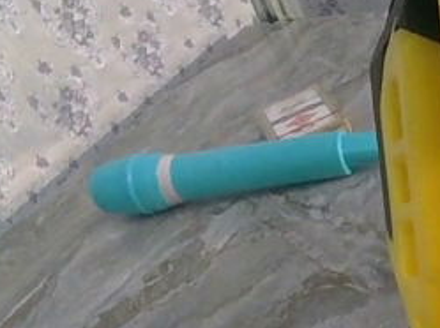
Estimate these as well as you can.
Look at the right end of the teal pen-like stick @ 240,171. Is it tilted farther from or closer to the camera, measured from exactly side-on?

closer

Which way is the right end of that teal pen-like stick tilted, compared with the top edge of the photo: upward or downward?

up

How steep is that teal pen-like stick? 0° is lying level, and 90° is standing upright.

3 degrees

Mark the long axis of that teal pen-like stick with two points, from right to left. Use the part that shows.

378,148 and 91,195

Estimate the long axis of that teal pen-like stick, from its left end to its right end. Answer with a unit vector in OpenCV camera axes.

[0.89, -0.17, -0.42]

